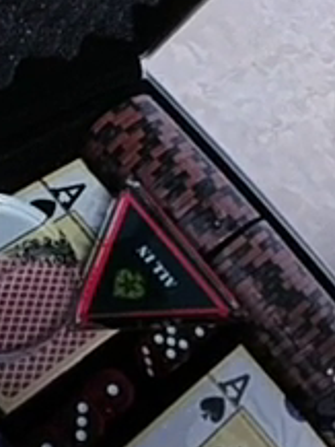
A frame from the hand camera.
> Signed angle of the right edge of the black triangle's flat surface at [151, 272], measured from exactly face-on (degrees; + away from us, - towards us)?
24
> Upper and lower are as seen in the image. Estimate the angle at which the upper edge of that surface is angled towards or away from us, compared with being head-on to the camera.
28 degrees away from us
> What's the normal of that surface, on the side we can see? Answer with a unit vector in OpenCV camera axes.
[0.38, -0.49, -0.78]
